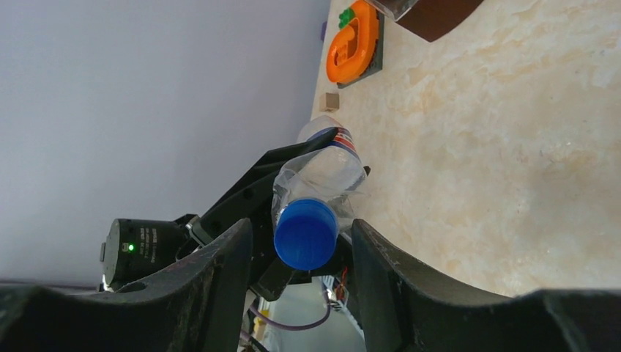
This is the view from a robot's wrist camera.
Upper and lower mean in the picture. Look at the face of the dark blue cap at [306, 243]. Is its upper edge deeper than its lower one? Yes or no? no
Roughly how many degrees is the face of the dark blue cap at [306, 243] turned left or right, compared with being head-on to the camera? left by 4 degrees
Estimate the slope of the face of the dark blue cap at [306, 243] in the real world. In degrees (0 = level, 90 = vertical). 63 degrees
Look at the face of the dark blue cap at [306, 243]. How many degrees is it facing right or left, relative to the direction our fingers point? left by 4 degrees
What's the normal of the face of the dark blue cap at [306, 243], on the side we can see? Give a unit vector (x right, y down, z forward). x=-0.05, y=0.20, z=-0.98
